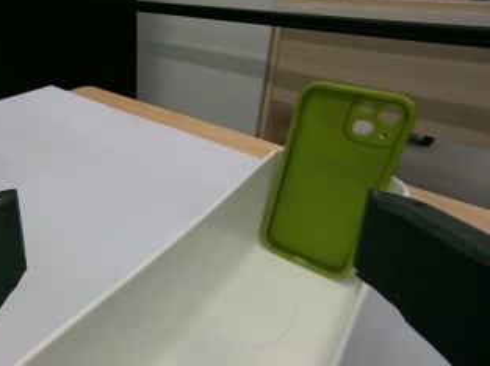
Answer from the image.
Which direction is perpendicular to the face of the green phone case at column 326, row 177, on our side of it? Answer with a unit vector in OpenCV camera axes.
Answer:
[-0.37, 0.32, -0.87]
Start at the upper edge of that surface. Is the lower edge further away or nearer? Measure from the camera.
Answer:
further away
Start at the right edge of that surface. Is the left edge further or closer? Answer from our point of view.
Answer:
further
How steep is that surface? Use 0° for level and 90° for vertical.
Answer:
82°
